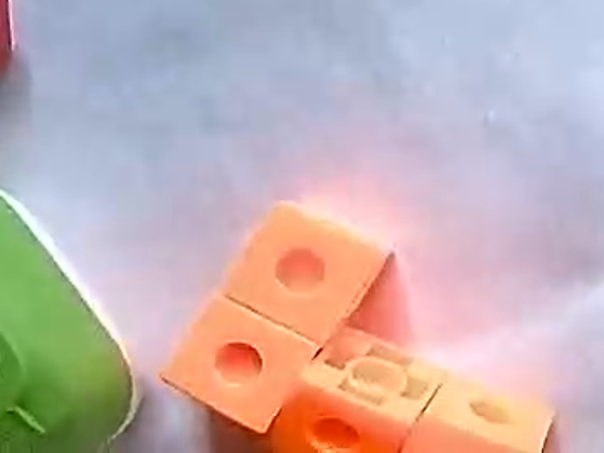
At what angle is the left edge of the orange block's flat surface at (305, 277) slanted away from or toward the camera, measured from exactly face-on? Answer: 12° away.
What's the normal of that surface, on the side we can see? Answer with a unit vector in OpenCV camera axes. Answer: [-0.22, -0.03, -0.98]
